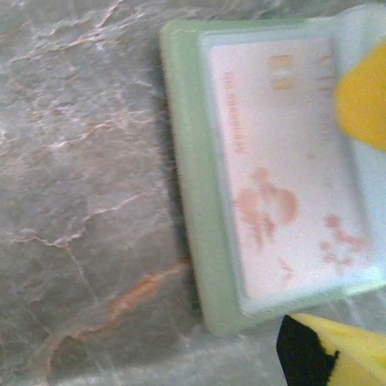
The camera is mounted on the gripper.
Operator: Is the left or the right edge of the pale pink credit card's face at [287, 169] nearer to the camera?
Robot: Left.
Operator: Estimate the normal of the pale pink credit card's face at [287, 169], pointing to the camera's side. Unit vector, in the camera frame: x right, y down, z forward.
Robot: x=0.46, y=-0.03, z=-0.89
